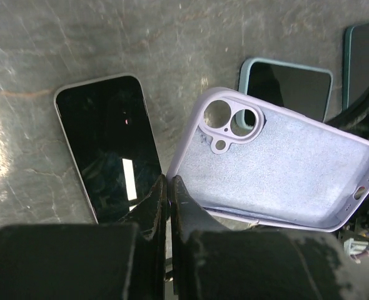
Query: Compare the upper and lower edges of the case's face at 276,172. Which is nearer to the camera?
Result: The upper edge
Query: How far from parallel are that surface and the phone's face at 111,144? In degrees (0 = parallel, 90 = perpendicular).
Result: 17°
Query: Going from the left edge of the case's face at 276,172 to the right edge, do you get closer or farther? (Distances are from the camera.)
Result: Farther
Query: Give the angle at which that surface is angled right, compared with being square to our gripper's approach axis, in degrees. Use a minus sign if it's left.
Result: 15
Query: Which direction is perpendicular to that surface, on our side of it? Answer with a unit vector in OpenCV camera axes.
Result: [0.28, 0.39, -0.88]
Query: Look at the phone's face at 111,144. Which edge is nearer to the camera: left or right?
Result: The left edge
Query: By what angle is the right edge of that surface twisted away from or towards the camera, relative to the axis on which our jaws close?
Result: Away from the camera by 28°
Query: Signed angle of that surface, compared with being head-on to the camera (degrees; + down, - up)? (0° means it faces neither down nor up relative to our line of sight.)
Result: 10
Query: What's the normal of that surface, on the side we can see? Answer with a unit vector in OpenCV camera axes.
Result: [0.51, 0.20, -0.84]
